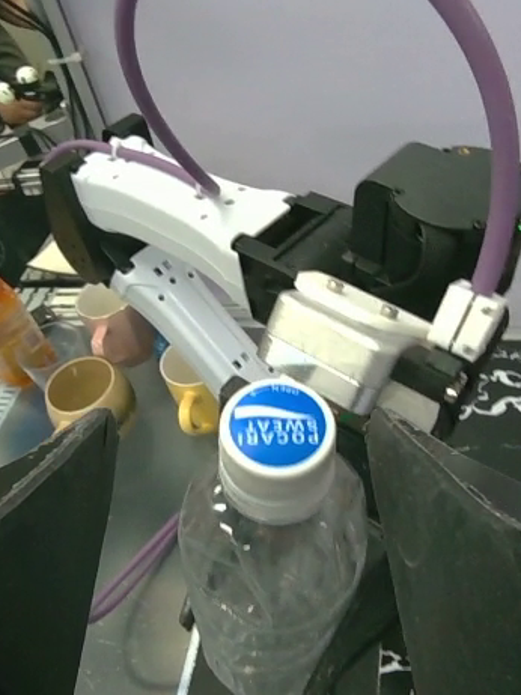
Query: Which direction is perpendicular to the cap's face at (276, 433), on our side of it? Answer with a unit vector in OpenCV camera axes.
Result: x=0.02, y=-0.63, z=-0.78
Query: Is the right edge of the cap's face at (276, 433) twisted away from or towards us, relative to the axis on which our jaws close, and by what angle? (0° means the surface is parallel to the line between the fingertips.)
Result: 0°
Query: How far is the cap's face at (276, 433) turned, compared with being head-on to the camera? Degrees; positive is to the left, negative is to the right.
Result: -3
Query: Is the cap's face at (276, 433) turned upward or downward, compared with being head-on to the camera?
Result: upward
